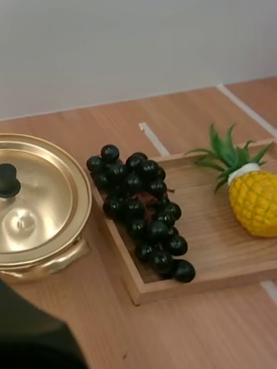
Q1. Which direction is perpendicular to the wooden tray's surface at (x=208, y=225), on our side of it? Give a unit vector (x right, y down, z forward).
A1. (0.22, -0.65, -0.72)

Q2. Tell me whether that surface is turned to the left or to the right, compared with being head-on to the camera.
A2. to the right

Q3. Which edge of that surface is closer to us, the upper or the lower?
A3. the lower edge

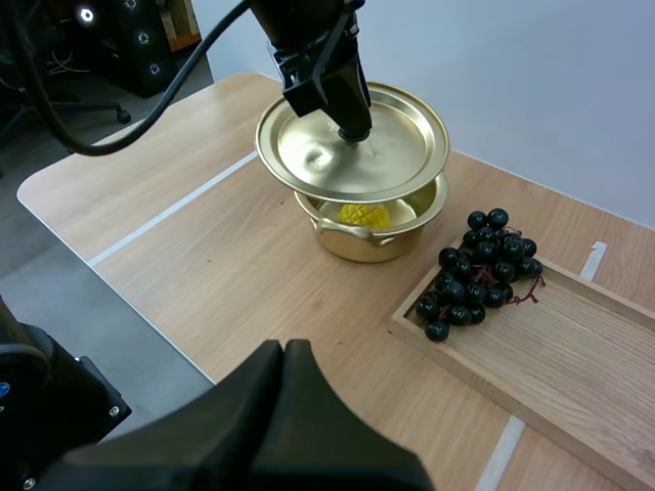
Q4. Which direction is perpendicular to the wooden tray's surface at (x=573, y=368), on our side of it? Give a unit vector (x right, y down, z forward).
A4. (-0.02, -0.66, -0.75)

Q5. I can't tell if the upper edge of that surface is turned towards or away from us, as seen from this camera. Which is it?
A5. away from us

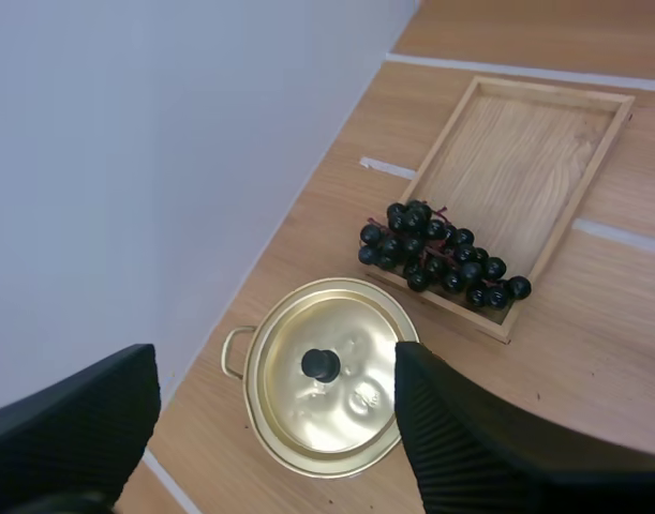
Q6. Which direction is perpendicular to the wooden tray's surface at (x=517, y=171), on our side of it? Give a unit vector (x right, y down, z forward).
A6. (-0.37, -0.37, -0.85)

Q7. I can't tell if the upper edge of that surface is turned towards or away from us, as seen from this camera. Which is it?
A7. away from us

